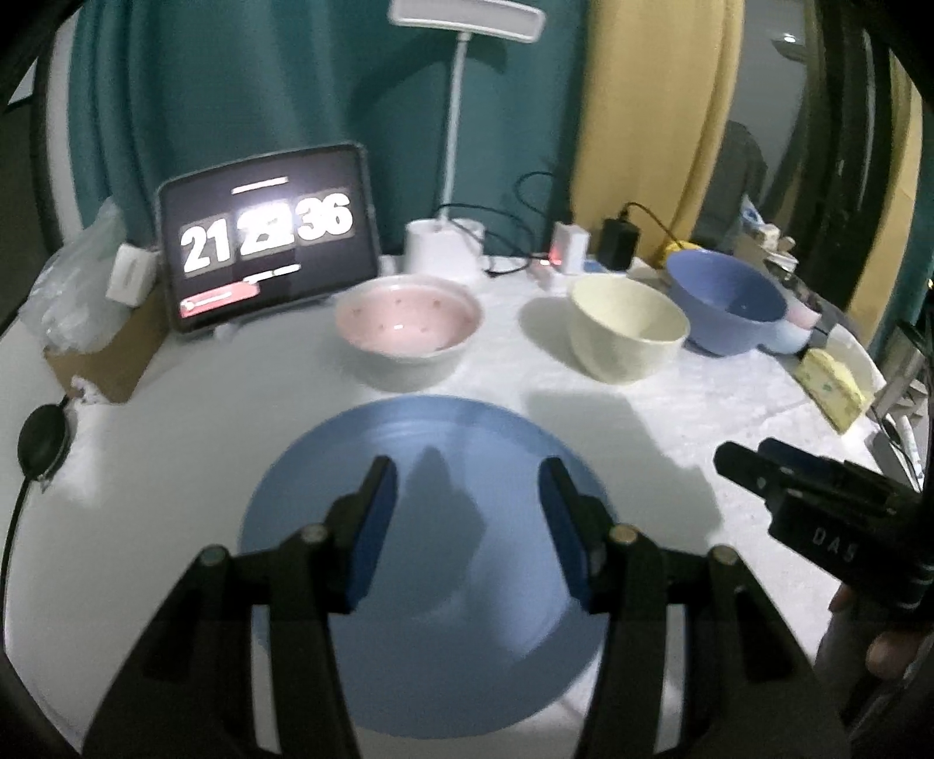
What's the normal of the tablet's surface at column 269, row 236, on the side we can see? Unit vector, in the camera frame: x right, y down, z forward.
[0.50, 0.17, -0.85]
